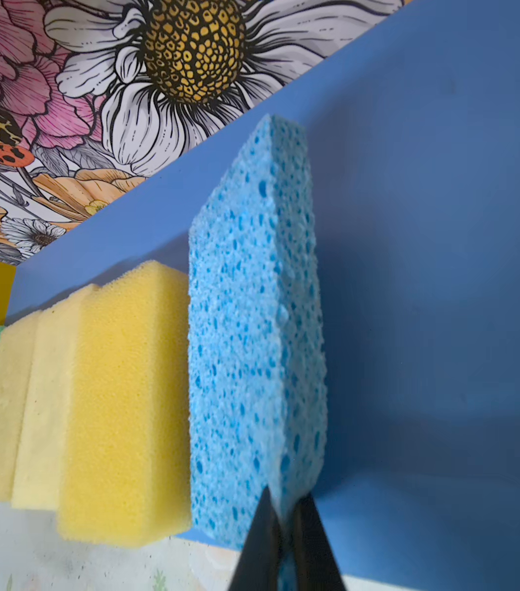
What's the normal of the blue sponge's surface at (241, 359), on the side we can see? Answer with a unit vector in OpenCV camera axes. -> x=-0.85, y=-0.09, z=-0.51
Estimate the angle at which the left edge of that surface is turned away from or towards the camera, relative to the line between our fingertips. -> Away from the camera by 55°
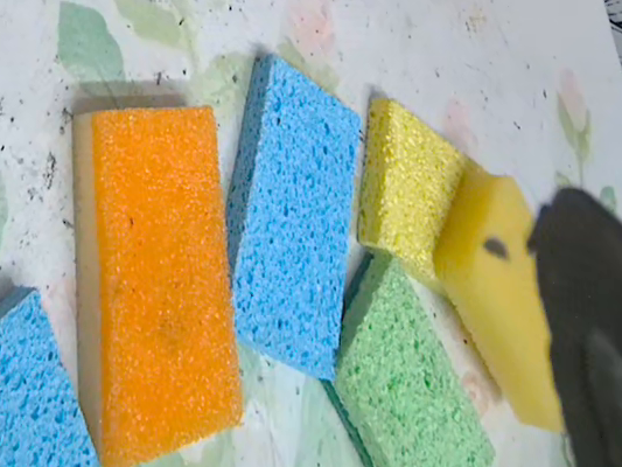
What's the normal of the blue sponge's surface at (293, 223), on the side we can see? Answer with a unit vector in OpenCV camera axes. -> x=0.77, y=0.00, z=-0.64
